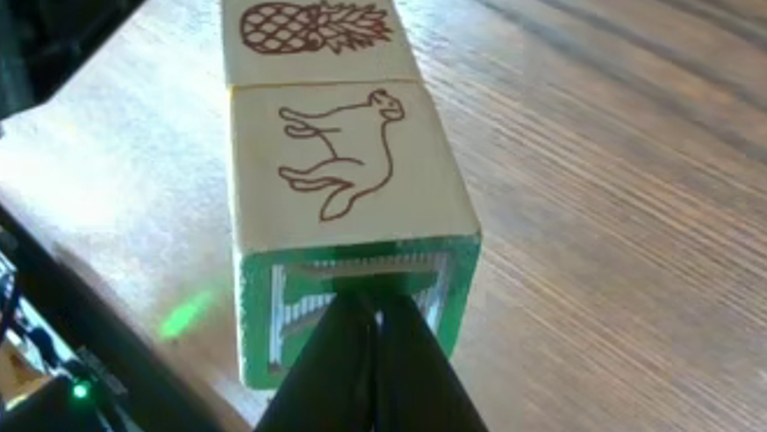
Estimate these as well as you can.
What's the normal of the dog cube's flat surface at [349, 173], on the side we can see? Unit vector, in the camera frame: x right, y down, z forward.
(0.11, -0.62, -0.78)
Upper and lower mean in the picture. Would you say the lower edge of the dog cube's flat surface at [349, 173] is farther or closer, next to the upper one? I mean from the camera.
closer
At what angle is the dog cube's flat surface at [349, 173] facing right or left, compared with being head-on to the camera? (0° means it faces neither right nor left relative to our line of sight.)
right by 6 deg
